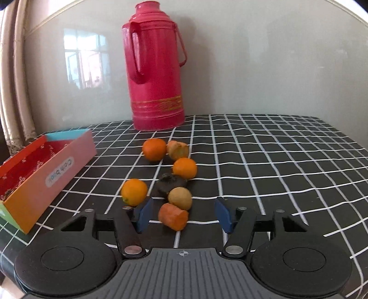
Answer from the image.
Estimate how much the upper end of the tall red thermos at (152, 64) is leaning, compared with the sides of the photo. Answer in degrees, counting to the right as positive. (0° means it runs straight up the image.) -5
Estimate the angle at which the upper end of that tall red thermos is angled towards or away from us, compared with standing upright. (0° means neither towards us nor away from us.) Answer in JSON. {"direction": "towards", "degrees": 1}
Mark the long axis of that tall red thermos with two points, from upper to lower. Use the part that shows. (148, 0) and (159, 130)
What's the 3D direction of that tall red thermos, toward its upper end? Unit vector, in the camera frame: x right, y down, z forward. [-0.05, -0.89, -0.46]
